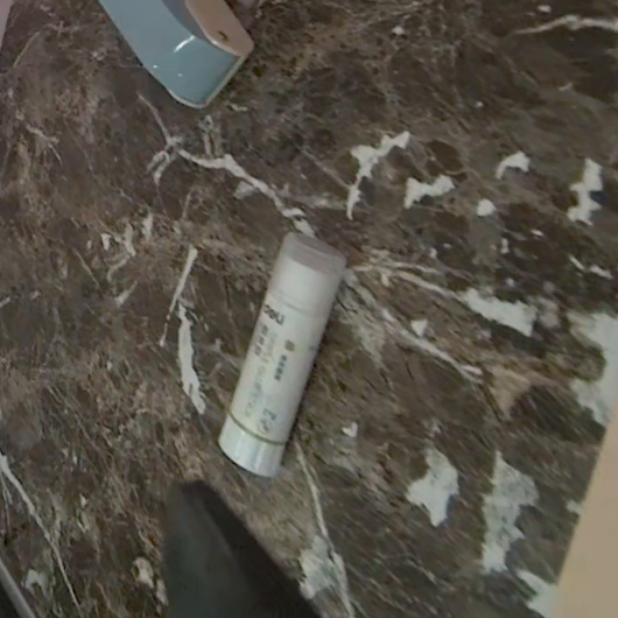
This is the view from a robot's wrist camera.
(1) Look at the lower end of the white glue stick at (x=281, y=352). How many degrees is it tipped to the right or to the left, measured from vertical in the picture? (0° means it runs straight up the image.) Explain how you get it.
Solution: Ends: lower (x=242, y=467); upper (x=317, y=243)
Result: 18° to the left
